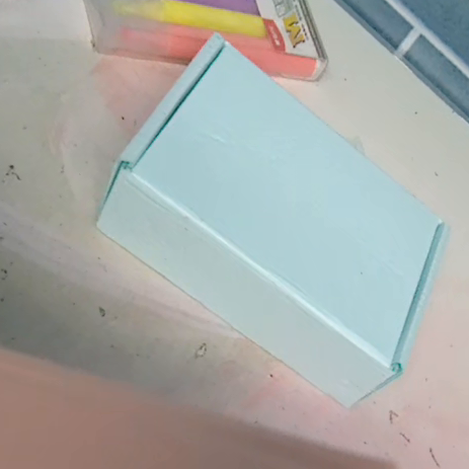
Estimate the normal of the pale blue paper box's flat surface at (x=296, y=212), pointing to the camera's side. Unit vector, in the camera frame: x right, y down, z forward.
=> (0.41, -0.51, -0.75)
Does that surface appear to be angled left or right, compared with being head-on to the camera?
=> right
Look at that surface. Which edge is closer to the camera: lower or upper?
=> lower
